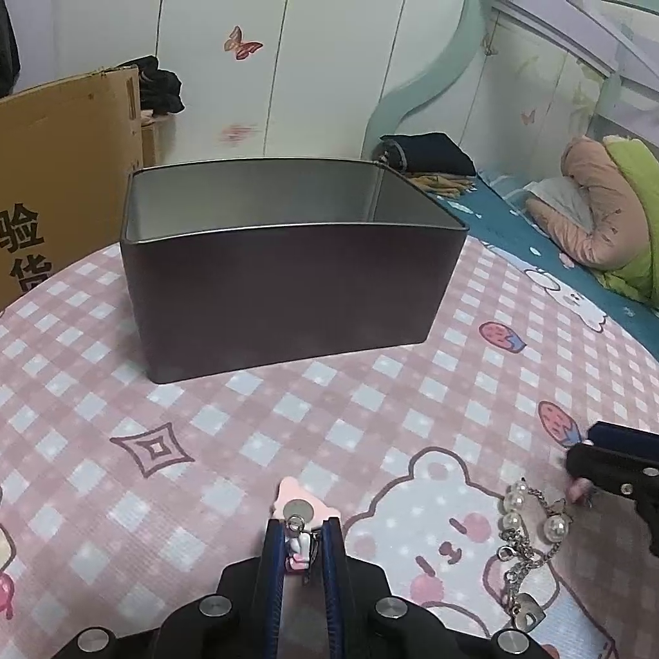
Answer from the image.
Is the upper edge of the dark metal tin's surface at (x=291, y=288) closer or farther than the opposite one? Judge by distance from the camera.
closer
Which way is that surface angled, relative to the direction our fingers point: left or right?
right
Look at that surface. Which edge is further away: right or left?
right
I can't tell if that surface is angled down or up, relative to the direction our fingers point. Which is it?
down
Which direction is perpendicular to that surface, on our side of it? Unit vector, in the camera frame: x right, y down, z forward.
(0.35, 0.64, -0.69)
